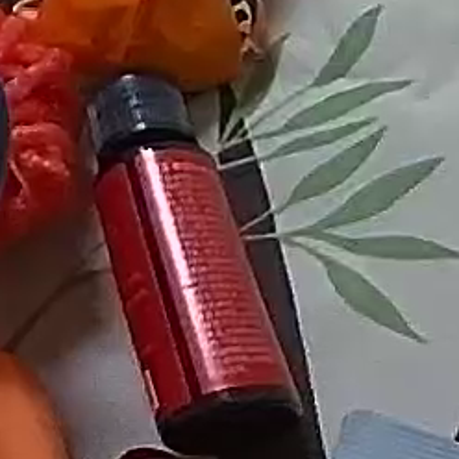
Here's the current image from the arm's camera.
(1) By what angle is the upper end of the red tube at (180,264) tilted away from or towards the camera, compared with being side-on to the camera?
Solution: away by 29 deg
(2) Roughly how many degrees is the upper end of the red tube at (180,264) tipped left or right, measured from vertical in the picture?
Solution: left by 17 deg
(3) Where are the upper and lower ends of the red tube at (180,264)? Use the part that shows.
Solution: (126,76) and (241,449)
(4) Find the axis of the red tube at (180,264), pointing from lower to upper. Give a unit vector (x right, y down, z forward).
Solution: [-0.26, -0.83, 0.49]
